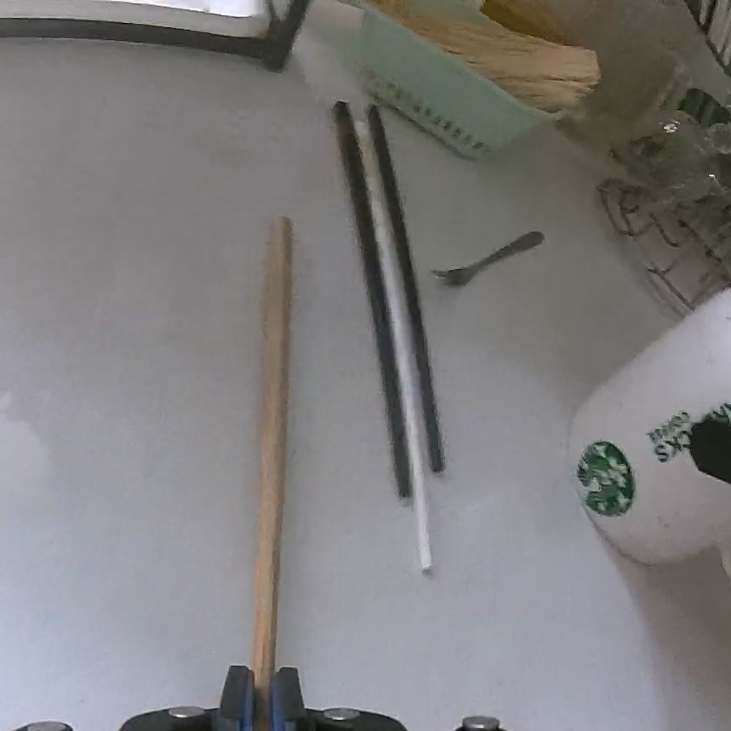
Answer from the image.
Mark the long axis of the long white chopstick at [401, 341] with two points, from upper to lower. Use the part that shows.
[359, 114] and [428, 573]
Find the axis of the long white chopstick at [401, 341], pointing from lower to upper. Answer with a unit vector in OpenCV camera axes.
(-0.08, -0.82, 0.57)
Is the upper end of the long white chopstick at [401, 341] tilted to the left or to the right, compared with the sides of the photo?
to the left
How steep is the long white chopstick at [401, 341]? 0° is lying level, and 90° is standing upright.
0 deg
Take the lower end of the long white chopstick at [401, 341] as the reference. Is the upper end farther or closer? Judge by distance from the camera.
farther
